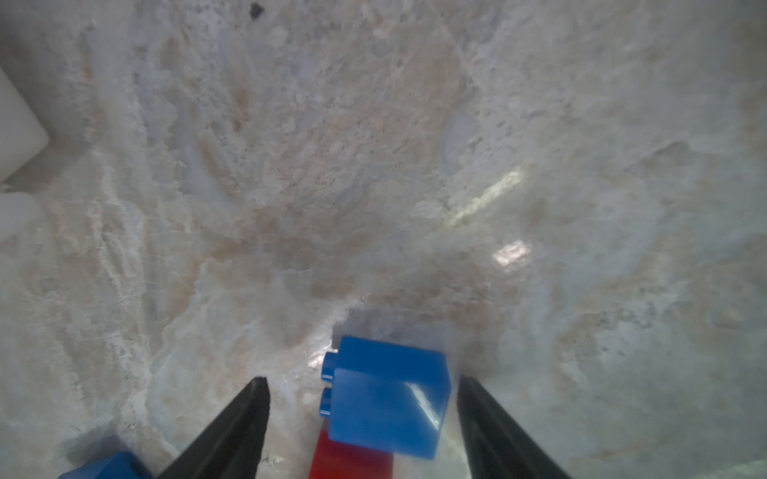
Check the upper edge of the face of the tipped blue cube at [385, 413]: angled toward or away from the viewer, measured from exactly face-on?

Toward the viewer

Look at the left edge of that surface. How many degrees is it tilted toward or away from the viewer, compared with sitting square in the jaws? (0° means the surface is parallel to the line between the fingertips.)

Away from the viewer by 7 degrees

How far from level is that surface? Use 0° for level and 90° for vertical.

4 degrees

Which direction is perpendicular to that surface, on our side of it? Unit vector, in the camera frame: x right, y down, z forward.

(-0.04, 0.24, -0.97)

